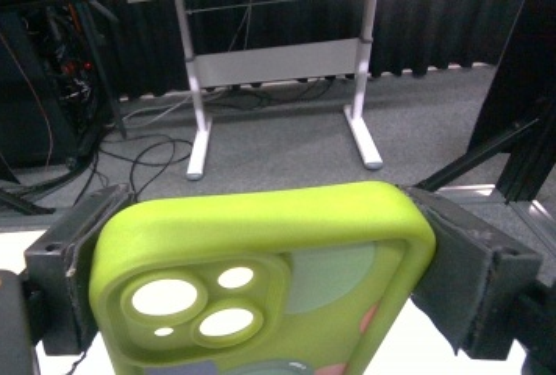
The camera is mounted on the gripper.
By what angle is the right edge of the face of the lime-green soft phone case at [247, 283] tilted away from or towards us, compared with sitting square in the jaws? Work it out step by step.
Normal (right, down, forward): [0.28, 0.55, -0.78]
Line between the fingertips: [0.99, 0.01, 0.16]
Result: 9° away from us

